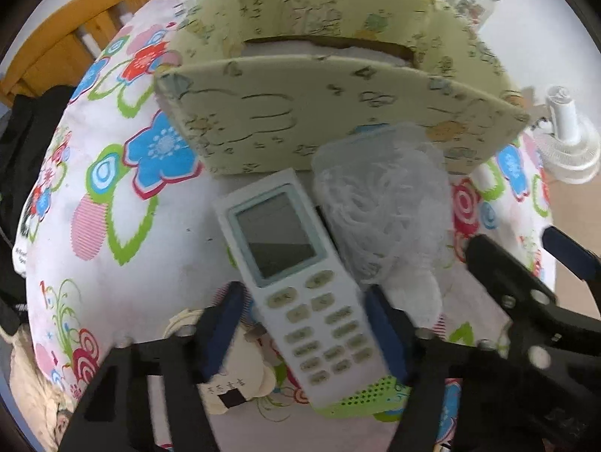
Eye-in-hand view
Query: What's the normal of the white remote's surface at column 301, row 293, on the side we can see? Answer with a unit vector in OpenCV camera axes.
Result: (0.07, -0.19, -0.98)
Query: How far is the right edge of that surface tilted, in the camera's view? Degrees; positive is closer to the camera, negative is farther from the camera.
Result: -4
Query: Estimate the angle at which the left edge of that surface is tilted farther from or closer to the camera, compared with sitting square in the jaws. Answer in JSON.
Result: {"direction": "closer", "degrees": 4}
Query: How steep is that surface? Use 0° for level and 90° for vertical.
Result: 2 degrees
